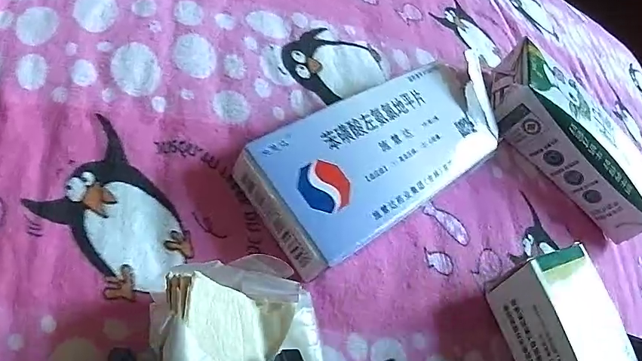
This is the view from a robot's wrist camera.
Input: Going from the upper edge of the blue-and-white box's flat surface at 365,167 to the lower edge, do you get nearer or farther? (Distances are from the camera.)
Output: Nearer.
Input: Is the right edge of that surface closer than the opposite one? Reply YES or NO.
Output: NO
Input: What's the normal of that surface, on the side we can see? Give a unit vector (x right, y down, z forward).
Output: (0.39, -0.43, -0.82)
